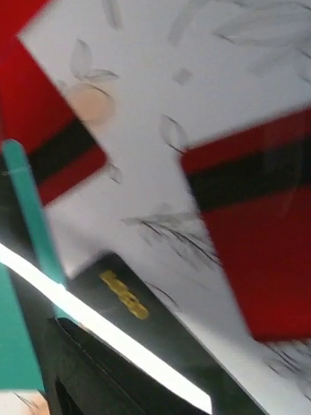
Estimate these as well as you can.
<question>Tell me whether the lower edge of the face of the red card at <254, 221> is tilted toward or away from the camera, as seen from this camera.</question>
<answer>Away.</answer>
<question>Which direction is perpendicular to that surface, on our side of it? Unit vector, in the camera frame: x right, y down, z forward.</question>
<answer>x=-0.08, y=0.16, z=-0.98</answer>
